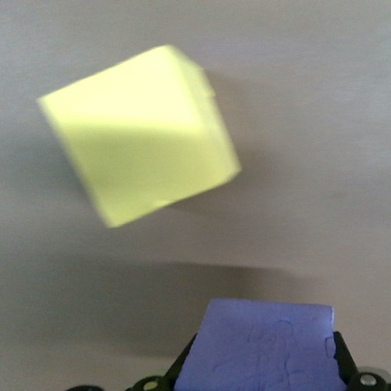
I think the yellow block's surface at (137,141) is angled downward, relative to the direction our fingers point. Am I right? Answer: yes
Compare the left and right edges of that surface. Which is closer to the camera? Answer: right
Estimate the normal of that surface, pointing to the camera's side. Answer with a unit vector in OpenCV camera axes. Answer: x=-0.25, y=0.19, z=-0.95
